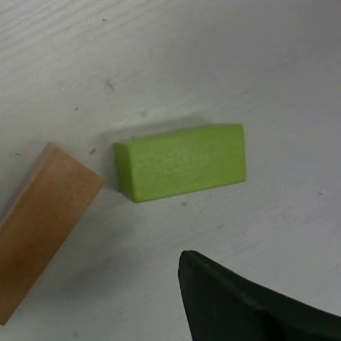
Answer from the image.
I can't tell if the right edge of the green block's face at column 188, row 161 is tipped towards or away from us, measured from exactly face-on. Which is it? away
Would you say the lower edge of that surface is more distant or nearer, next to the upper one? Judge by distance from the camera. more distant
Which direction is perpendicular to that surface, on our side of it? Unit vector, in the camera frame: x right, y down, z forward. [0.37, 0.16, -0.92]
